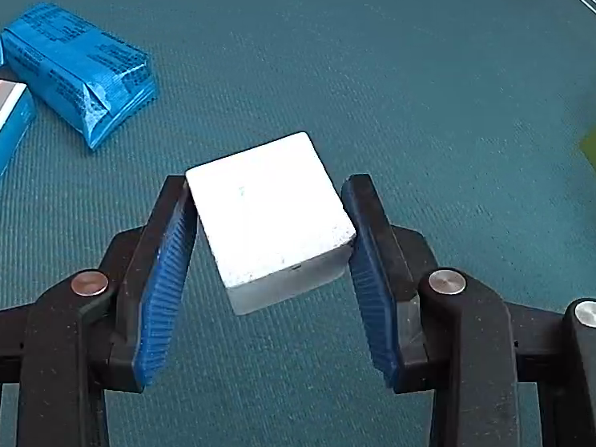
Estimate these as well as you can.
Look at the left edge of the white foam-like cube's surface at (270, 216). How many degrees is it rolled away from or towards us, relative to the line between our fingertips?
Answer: 0 degrees
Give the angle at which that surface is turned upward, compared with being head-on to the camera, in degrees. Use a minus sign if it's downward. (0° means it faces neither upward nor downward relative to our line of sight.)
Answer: 21
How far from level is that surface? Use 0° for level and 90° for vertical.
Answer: 10 degrees
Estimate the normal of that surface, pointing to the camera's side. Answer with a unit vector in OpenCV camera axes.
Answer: x=0.06, y=-0.35, z=-0.93
